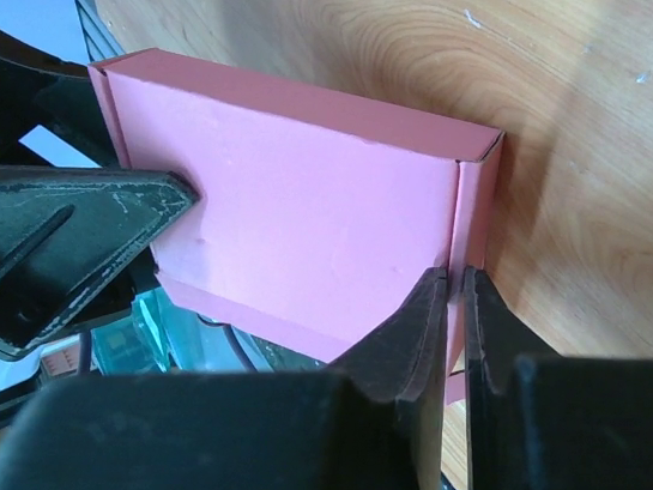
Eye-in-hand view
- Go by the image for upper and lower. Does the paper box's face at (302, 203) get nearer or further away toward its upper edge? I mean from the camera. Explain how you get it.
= Normal (right, down, forward): (-0.53, 0.51, -0.68)
Result: Nearer
